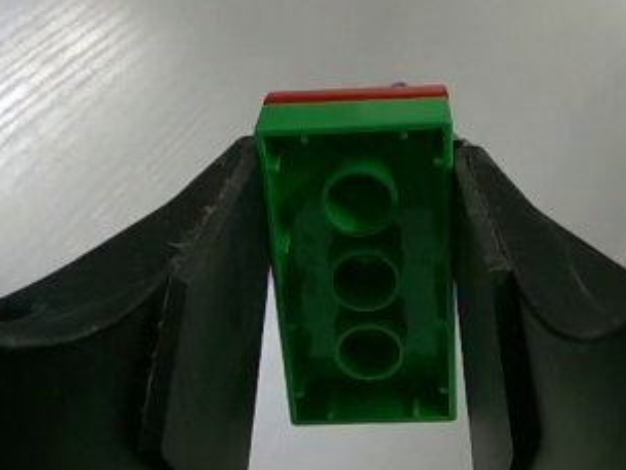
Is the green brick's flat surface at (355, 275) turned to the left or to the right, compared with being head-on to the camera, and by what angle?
4 degrees to the left
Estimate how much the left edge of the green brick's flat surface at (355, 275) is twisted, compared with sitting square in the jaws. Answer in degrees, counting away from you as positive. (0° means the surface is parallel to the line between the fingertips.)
1
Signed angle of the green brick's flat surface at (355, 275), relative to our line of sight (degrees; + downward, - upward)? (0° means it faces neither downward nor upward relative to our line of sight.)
33
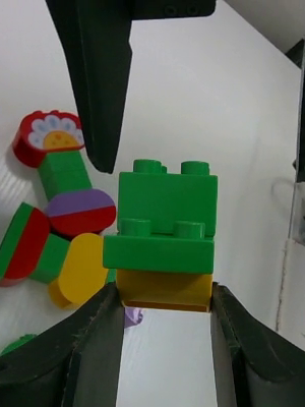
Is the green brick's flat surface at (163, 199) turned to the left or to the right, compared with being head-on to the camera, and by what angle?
6 degrees to the left
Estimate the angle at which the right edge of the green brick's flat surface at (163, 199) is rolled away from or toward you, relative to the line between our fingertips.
2 degrees toward me
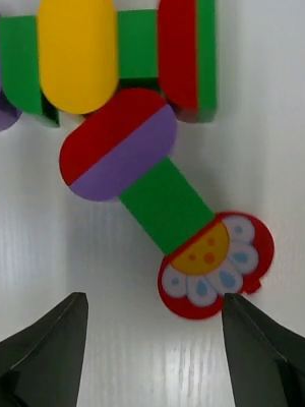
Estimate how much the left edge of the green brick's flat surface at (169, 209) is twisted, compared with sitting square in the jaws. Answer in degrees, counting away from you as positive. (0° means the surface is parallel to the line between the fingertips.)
3
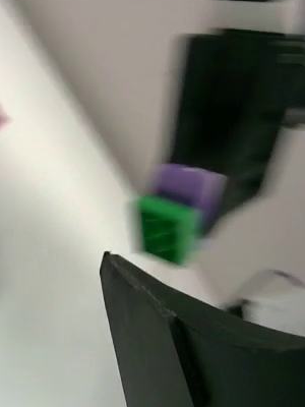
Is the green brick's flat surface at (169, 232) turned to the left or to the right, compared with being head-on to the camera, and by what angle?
17 degrees to the left
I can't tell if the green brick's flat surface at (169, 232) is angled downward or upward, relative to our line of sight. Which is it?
Downward
